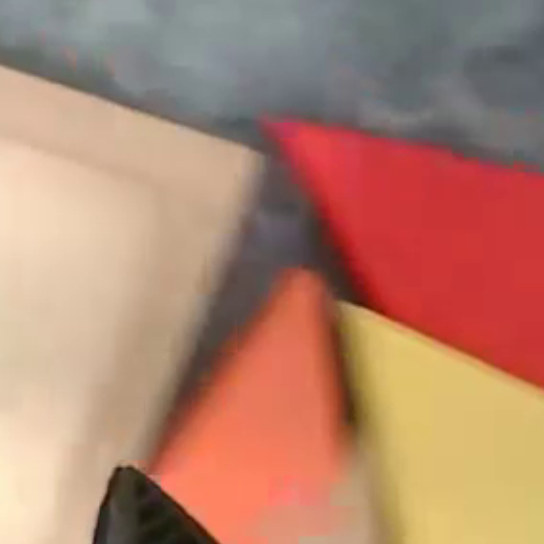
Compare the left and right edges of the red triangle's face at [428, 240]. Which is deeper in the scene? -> Right.
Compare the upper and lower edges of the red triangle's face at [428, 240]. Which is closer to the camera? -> Upper.
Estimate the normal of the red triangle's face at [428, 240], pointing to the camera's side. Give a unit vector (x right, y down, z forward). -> (0.34, 0.20, -0.92)
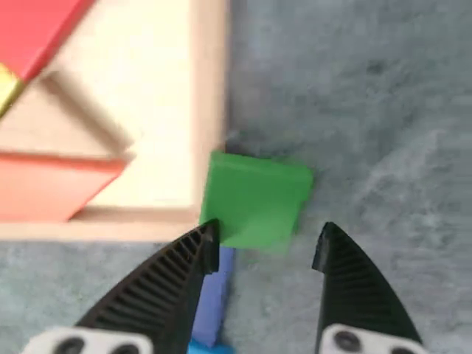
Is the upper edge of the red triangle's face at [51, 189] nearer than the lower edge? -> Yes.
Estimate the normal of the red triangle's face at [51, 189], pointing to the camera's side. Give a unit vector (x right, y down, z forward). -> (-0.02, 0.51, -0.86)
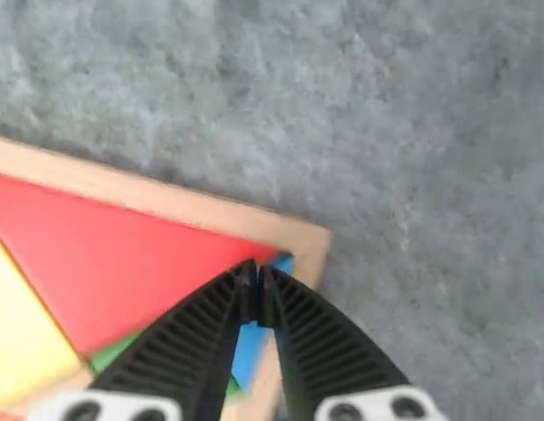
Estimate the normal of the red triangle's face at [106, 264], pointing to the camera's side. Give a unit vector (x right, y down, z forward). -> (0.06, 0.16, -0.98)
